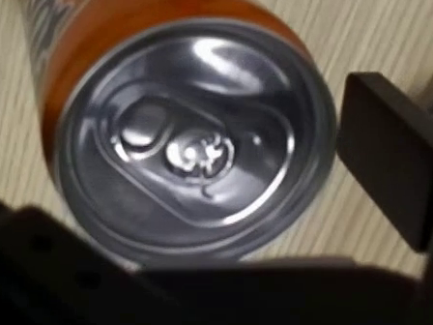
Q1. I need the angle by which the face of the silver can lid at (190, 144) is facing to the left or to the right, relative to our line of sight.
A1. right by 16°

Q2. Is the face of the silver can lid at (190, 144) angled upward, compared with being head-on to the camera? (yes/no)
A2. no

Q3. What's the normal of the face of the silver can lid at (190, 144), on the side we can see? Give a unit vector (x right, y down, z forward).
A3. (0.27, 0.44, -0.85)

